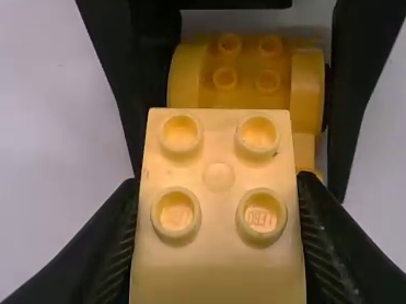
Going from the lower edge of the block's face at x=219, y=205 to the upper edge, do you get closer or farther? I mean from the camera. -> Farther
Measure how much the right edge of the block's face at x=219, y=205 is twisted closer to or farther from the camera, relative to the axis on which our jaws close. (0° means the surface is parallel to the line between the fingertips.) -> 1 deg closer
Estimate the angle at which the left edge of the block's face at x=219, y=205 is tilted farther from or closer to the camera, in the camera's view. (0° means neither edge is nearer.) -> 1 deg farther
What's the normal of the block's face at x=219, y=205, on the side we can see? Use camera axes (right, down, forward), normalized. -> x=-0.06, y=-0.36, z=-0.93
